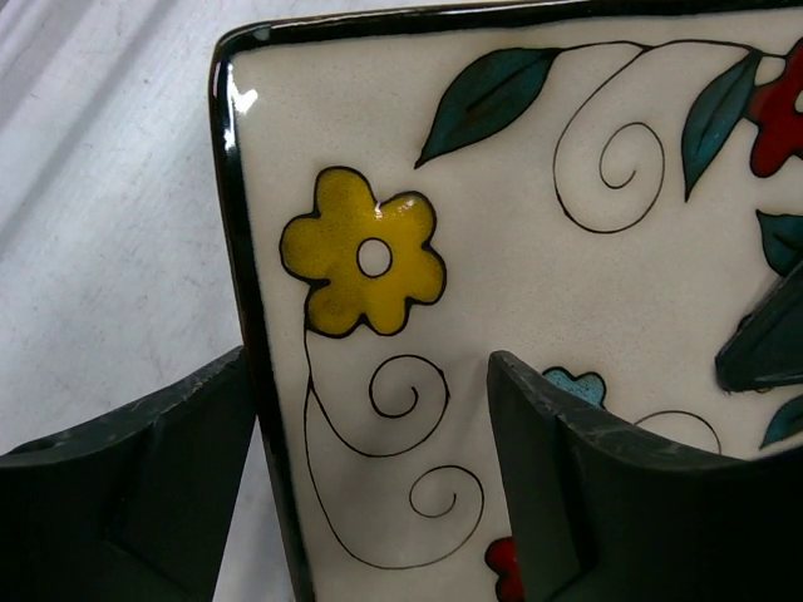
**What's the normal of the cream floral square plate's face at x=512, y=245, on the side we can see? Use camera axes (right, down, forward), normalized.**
x=0.21, y=0.25, z=-0.94

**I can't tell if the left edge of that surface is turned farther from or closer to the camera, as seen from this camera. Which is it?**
closer

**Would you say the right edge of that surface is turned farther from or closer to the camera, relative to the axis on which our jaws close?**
farther

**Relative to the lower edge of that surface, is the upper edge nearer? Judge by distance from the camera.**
yes

